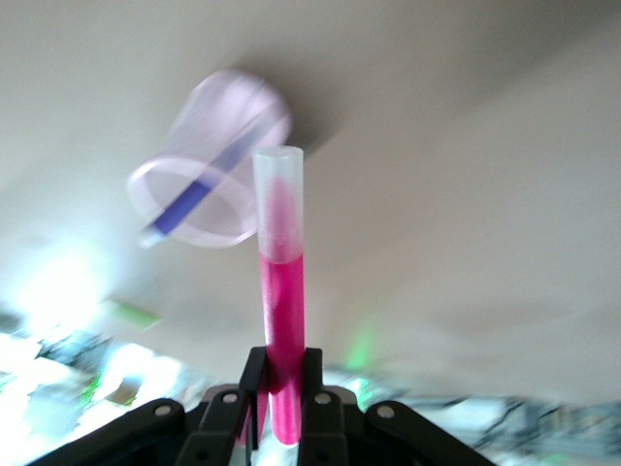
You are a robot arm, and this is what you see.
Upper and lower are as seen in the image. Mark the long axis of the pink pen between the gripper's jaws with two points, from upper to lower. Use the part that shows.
(277, 147) and (288, 445)
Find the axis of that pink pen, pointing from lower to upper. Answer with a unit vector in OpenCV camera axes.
[0.00, -0.93, -0.37]
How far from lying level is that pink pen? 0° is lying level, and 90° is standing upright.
33 degrees
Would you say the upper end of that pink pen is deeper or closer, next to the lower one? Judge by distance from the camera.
closer
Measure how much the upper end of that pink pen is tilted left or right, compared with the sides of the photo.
2 degrees left
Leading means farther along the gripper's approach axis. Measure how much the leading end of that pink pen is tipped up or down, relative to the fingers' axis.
75 degrees down
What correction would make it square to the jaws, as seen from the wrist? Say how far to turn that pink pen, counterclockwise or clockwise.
0 degrees
